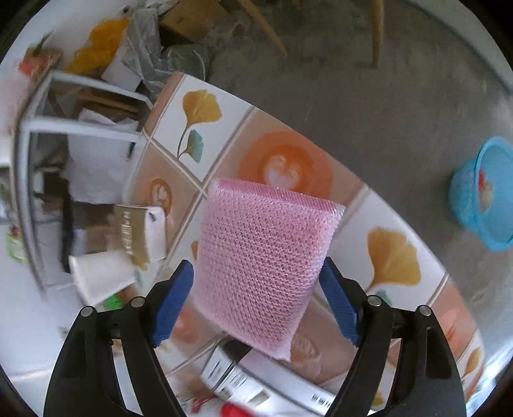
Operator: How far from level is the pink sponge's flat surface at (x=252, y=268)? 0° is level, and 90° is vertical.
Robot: 6 deg
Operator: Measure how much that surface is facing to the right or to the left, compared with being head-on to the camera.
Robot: 26 deg to the left
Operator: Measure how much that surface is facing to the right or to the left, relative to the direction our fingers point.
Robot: 26 deg to the left
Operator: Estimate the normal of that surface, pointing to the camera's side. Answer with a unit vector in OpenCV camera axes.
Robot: (-0.41, -0.01, -0.91)
